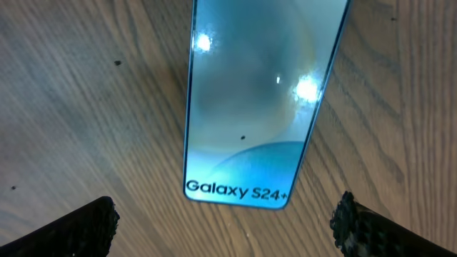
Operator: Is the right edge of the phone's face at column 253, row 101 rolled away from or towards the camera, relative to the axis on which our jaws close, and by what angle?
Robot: 1 degree towards
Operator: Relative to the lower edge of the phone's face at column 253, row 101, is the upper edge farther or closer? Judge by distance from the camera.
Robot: Closer
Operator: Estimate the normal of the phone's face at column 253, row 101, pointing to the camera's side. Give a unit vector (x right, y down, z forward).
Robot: x=-0.03, y=0.42, z=-0.91
